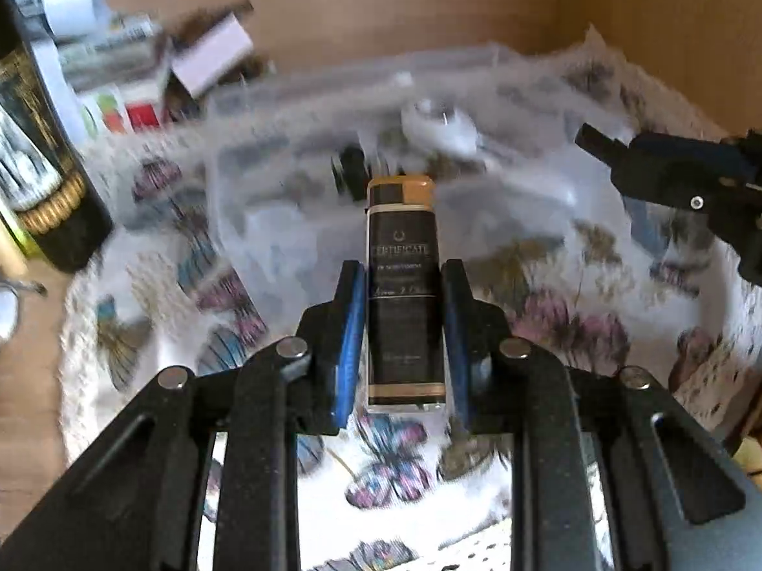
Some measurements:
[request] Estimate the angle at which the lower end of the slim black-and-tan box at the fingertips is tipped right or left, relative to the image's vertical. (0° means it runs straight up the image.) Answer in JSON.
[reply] {"direction": "right", "degrees": 2}
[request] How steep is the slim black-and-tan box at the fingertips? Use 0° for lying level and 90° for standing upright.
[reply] 10 degrees
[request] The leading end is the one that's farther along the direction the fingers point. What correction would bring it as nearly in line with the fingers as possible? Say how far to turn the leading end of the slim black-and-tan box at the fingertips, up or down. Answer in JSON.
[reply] {"turn": "down", "degrees": 33}
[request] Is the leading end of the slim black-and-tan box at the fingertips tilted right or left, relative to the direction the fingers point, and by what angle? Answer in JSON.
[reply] {"direction": "left", "degrees": 2}
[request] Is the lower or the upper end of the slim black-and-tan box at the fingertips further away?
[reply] the upper end
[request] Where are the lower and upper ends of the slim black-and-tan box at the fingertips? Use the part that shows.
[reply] (406, 410) and (399, 174)
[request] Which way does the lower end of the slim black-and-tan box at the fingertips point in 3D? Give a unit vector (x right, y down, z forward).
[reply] x=0.00, y=0.91, z=-0.42
